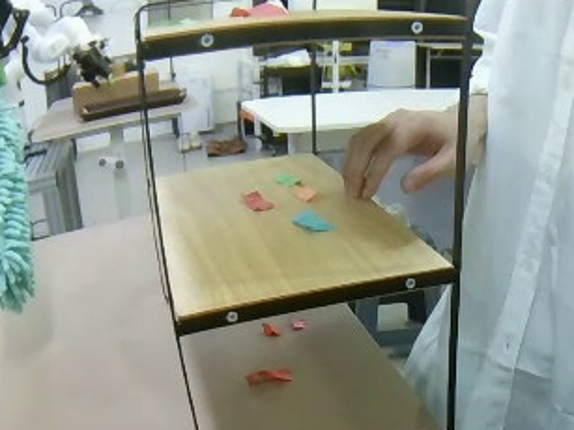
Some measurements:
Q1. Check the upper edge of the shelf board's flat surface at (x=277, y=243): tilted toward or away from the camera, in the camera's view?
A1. away

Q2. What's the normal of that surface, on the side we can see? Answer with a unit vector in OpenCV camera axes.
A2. (-0.07, -0.95, -0.31)

